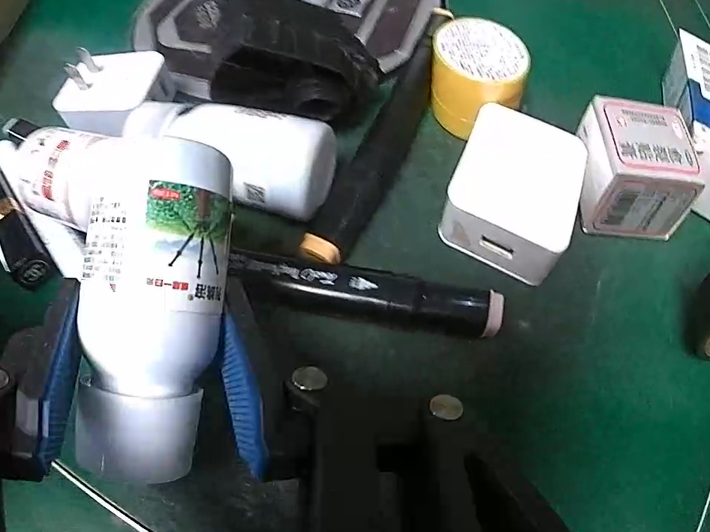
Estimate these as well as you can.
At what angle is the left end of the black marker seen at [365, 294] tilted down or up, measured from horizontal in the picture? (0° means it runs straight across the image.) Up by 12°
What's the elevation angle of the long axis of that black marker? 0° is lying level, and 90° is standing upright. 3°
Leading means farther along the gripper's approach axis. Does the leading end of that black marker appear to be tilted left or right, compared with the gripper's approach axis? Left
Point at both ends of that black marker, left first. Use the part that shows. [227, 262] and [502, 321]
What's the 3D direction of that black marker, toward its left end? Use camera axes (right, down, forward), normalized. (-0.98, -0.22, 0.02)
